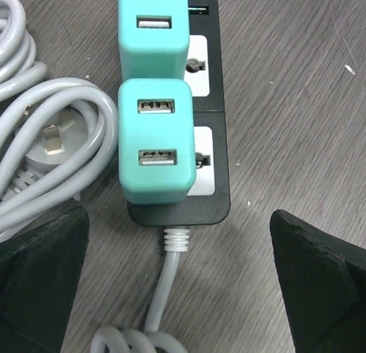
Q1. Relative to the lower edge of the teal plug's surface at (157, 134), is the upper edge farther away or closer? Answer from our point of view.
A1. Farther away.

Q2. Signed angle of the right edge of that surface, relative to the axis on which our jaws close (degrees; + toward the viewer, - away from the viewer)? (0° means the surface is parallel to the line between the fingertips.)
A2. -7

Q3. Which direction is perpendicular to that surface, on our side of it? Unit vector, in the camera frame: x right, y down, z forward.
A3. x=0.13, y=-0.17, z=-0.98

